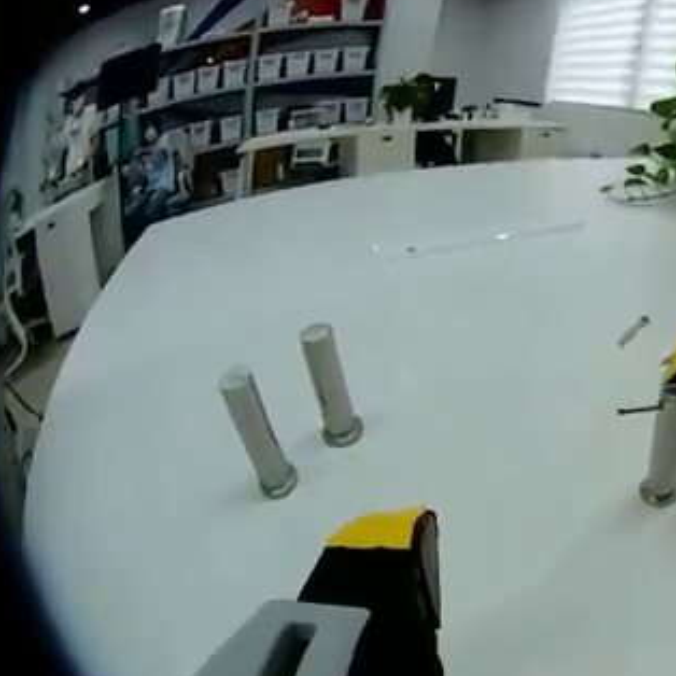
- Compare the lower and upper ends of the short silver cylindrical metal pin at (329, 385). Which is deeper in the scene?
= Lower.
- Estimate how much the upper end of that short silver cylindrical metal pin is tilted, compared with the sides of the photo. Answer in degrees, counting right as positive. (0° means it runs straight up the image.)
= -16
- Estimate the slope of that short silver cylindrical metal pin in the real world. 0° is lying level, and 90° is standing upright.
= 89 degrees.
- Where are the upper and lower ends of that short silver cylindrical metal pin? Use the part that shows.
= (314, 324) and (348, 445)
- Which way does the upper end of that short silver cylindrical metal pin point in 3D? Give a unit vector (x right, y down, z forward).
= [-0.20, -0.88, -0.44]
